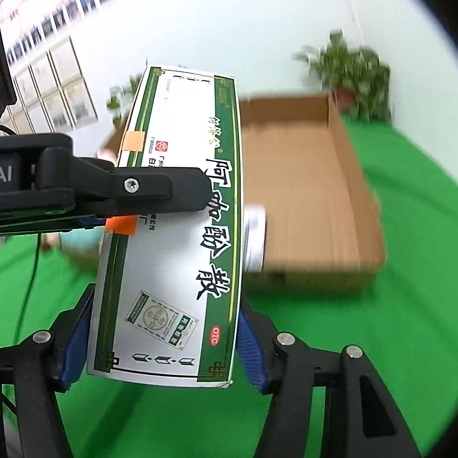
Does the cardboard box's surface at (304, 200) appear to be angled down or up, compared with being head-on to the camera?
Up
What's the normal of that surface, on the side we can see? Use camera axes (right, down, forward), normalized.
x=-0.18, y=-0.57, z=-0.80
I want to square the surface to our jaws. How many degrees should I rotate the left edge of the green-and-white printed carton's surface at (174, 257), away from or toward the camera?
Turn it away from the camera by 2 deg
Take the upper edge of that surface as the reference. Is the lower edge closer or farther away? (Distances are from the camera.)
Closer
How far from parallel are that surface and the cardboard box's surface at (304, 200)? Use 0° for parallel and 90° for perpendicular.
33 deg
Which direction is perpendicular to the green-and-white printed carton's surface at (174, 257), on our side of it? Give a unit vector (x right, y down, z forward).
x=0.29, y=-0.27, z=-0.92
